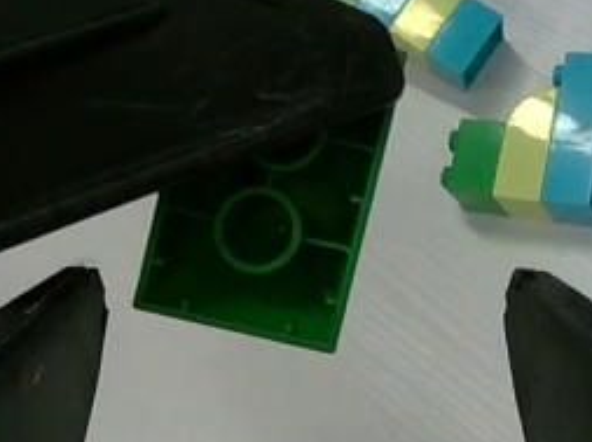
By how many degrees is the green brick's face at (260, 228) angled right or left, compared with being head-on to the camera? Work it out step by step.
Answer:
Normal (right, down, forward): (-0.02, 0.07, -1.00)
Result: Left by 4 degrees
